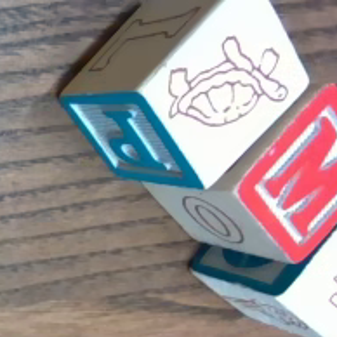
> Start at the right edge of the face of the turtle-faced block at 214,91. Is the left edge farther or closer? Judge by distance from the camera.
closer
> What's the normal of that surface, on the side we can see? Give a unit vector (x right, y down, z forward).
(0.65, 0.11, -0.75)
